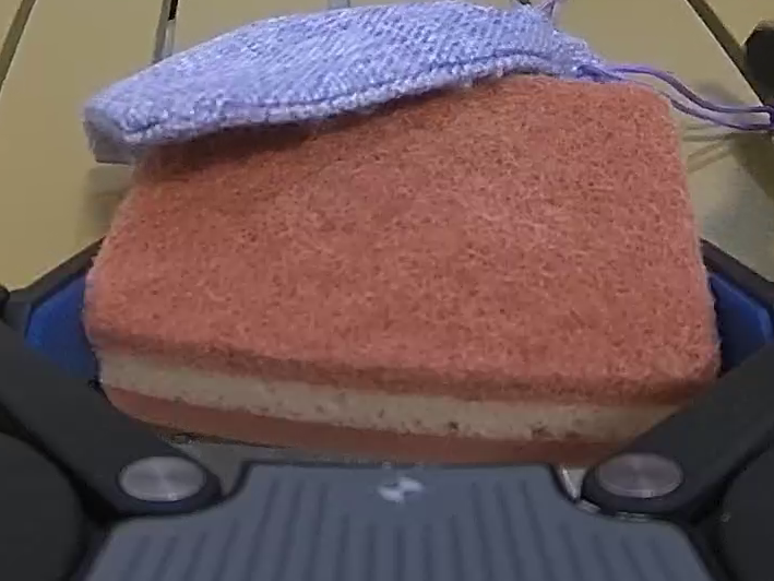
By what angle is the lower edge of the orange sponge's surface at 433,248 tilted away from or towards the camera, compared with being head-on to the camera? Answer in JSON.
{"direction": "towards", "degrees": 41}
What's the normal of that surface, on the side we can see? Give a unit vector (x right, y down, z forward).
x=-0.03, y=-0.61, z=-0.79
